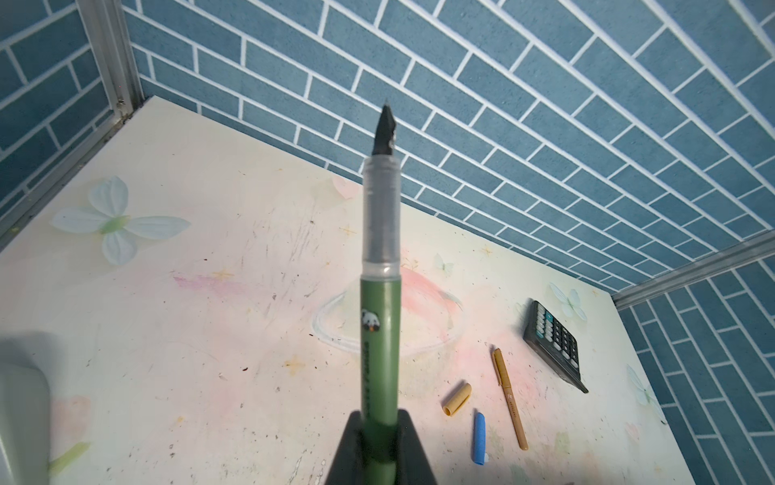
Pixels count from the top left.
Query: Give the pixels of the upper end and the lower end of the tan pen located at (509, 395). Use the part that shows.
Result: (494, 348) and (525, 450)
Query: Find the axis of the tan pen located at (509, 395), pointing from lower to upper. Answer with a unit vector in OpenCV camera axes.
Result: (-0.16, -0.84, 0.52)
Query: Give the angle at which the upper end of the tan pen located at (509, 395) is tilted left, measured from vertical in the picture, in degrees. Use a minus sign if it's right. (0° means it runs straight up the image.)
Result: 17
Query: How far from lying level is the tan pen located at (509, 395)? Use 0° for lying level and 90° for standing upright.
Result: 2°.
